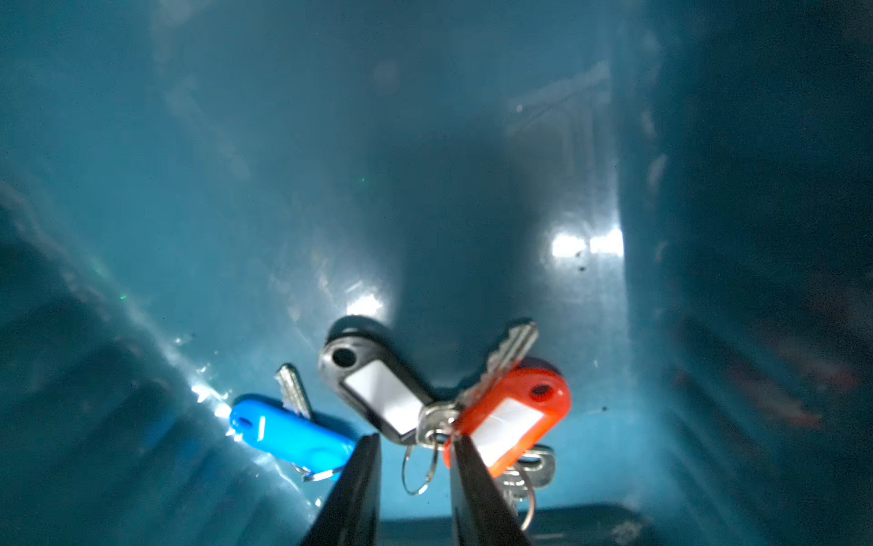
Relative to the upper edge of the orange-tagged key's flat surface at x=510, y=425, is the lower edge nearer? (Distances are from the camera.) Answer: No.
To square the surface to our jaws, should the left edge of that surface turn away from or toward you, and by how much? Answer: Turn it toward me by 6 degrees.
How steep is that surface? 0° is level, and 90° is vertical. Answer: 5 degrees.
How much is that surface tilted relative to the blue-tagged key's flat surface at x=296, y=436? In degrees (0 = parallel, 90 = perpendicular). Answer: 6 degrees.
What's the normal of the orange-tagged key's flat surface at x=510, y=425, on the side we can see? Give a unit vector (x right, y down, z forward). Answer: (-0.08, 0.42, -0.91)
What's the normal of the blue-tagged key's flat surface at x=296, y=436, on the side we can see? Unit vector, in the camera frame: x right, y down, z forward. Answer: (-0.02, 0.34, -0.94)
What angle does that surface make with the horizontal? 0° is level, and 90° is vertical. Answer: 10 degrees.
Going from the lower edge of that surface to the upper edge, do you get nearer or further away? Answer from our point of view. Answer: Nearer.
